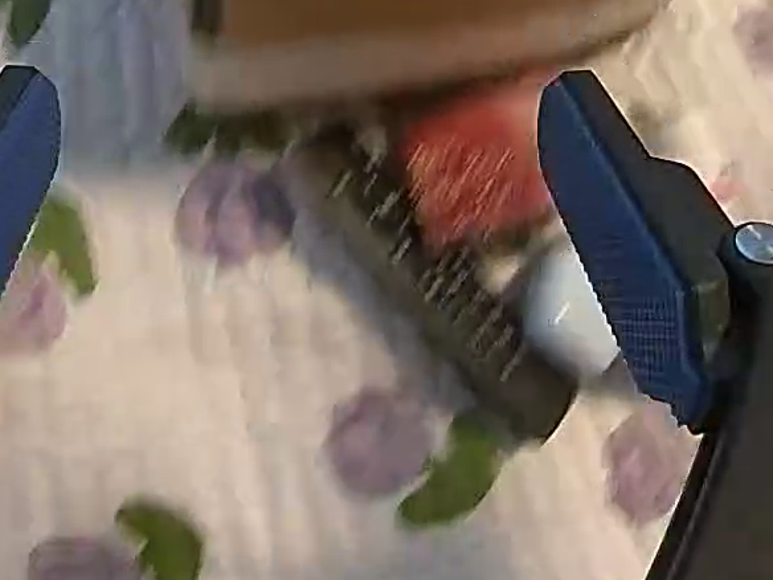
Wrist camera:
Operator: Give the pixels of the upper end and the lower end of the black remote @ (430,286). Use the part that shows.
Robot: (305,137) and (558,428)
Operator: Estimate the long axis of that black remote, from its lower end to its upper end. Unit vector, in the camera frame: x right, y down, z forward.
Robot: [-0.63, -0.77, -0.09]
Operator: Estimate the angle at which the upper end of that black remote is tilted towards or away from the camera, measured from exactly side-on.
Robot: Towards by 7 deg
